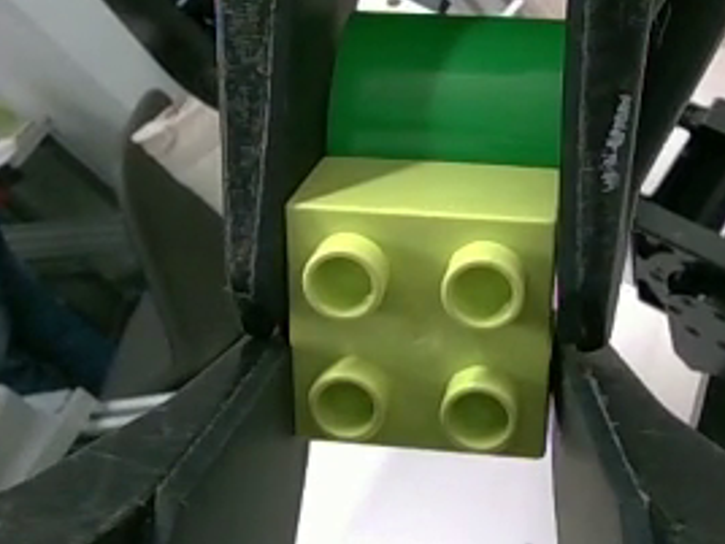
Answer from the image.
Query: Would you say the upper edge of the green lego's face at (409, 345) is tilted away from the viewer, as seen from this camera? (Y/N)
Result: N
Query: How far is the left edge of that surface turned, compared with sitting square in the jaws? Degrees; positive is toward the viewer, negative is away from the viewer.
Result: -7
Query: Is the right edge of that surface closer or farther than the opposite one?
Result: closer
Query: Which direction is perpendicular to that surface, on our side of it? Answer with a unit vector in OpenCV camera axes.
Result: x=-0.21, y=0.39, z=-0.90
